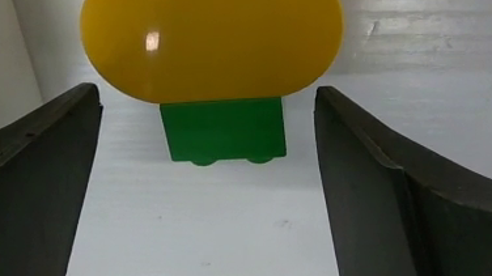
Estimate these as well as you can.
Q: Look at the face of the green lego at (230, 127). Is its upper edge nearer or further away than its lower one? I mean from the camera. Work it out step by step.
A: Normal (right, down, forward): x=-0.02, y=0.62, z=-0.79
Result: nearer
